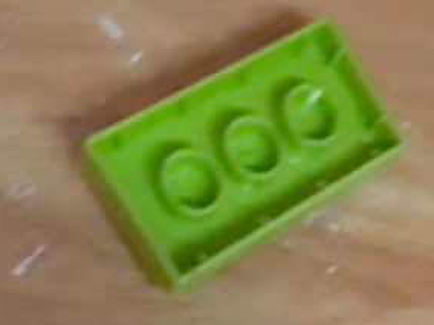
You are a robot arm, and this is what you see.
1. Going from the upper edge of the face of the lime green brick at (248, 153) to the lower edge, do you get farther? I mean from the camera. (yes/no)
No
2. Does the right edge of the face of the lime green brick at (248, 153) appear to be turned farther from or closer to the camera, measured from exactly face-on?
Farther
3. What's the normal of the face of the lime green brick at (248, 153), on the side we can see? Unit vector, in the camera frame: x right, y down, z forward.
[0.26, -0.37, -0.89]
